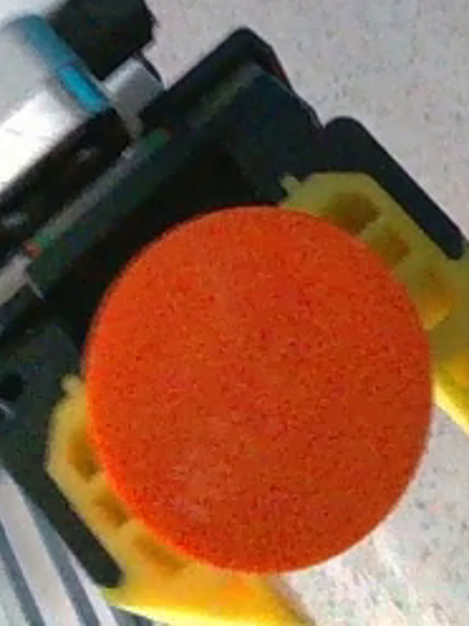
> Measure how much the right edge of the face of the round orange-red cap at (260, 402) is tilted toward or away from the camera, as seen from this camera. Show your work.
Normal (right, down, forward): [-0.09, -0.13, -0.99]
Result: 4° toward
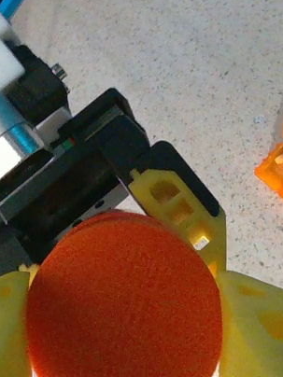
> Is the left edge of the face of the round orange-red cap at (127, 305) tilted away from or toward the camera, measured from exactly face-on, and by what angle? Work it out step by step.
Normal (right, down, forward): [0.07, -0.08, -0.99]
Result: 2° toward
